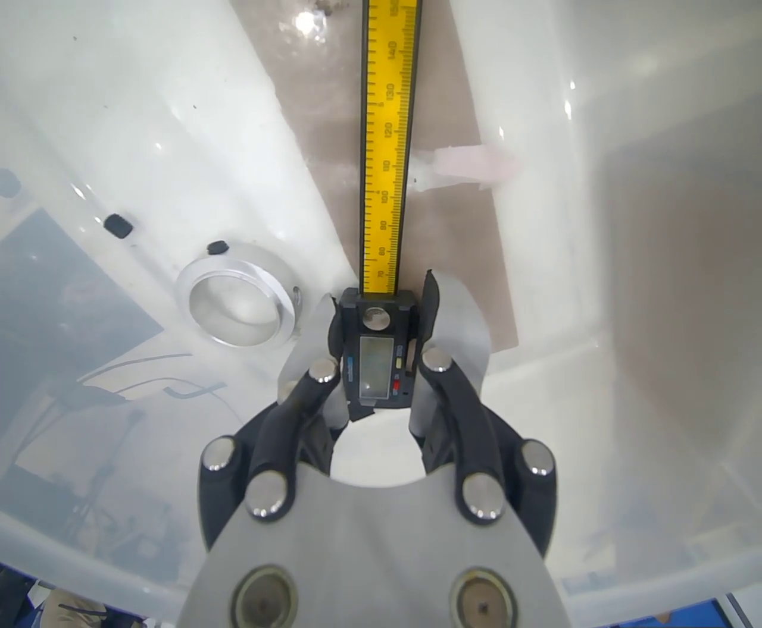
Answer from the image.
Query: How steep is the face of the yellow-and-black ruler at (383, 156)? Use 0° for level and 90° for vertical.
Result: 2°.
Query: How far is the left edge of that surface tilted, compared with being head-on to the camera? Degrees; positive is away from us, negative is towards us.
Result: 0
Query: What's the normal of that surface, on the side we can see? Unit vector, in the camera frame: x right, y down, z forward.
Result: (-0.01, 0.61, -0.80)
